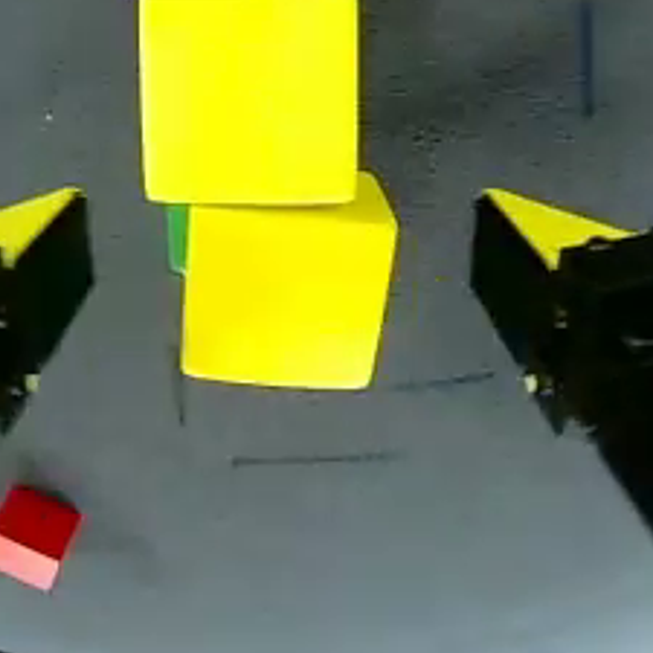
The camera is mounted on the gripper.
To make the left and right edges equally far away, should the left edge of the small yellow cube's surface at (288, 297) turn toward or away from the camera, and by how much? Turn it 1° away from the camera.
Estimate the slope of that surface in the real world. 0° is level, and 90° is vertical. 1°.
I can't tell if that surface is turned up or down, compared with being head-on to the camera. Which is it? Down.
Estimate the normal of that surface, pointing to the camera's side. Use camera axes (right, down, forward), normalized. x=0.07, y=0.51, z=-0.86
